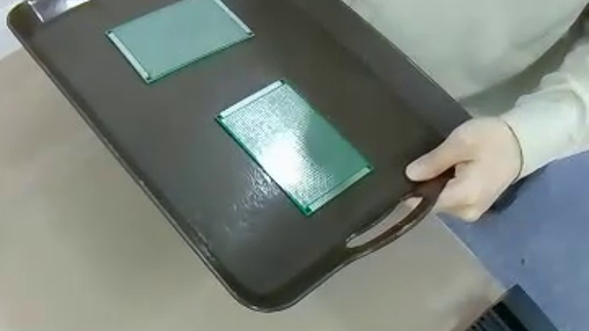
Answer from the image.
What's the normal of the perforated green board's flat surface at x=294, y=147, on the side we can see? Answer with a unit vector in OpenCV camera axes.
[0.18, -0.56, -0.81]
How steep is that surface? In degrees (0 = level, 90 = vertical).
7 degrees
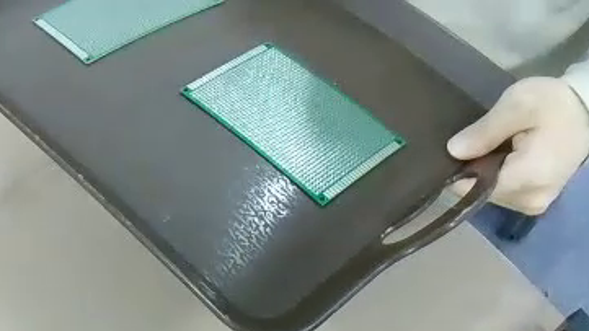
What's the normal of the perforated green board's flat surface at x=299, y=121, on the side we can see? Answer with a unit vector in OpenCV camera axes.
[0.13, -0.63, -0.77]
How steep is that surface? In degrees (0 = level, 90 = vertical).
6 degrees
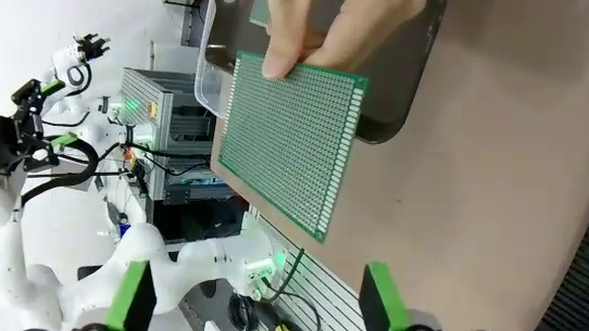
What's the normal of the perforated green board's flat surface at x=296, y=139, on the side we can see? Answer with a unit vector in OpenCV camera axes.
[-0.72, 0.01, -0.70]
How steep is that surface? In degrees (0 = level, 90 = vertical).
6 degrees
